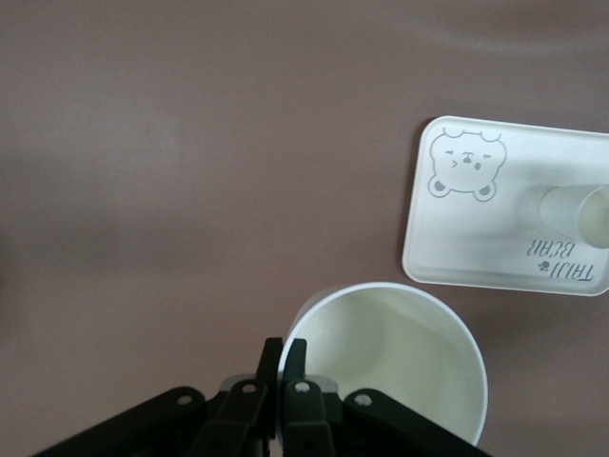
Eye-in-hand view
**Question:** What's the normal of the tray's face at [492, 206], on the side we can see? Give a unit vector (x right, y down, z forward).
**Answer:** (0.04, 0.18, -0.98)

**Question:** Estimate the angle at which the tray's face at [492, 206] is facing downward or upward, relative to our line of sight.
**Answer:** 8 degrees downward

